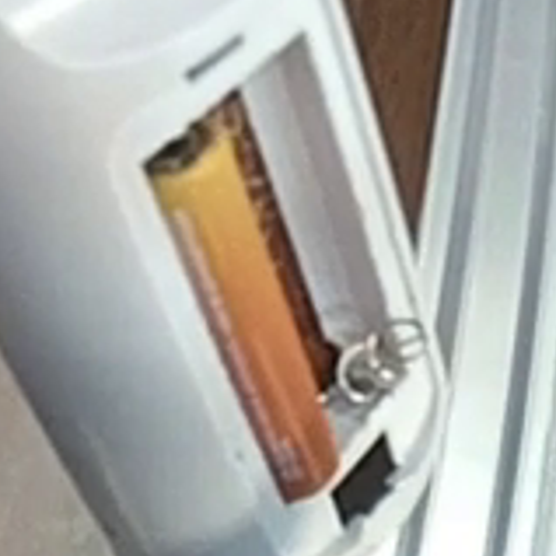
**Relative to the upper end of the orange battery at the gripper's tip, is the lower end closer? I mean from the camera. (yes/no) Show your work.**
Ends: lower (318,492); upper (182,124)
Axis, upper to lower (right, down, forward): [0.26, 0.76, 0.60]
Result: no

